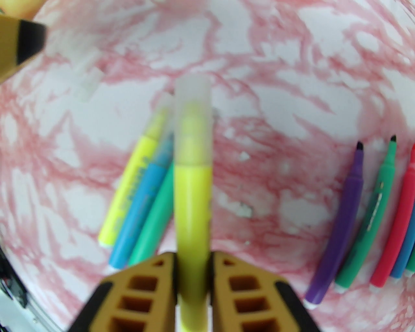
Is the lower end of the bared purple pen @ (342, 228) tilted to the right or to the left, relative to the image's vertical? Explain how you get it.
Ends: lower (307, 308); upper (360, 141)
Result: left
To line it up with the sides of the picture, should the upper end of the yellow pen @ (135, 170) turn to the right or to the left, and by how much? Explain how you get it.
Ends: upper (172, 95); lower (103, 246)
Result: turn it left by 24 degrees
